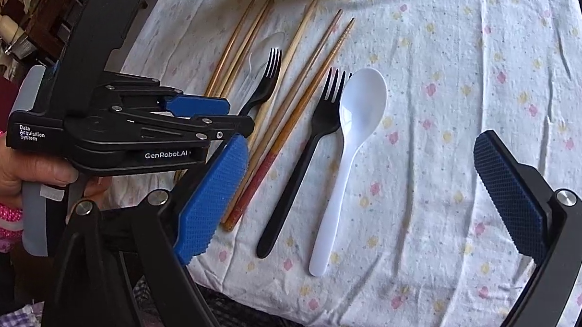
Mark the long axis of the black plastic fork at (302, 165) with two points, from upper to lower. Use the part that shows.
(345, 72) and (260, 258)
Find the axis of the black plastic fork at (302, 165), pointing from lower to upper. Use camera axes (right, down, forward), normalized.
x=0.42, y=-0.91, z=0.00
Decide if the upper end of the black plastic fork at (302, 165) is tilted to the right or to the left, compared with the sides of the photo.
Right.
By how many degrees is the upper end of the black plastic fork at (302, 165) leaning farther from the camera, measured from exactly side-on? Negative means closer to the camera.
0
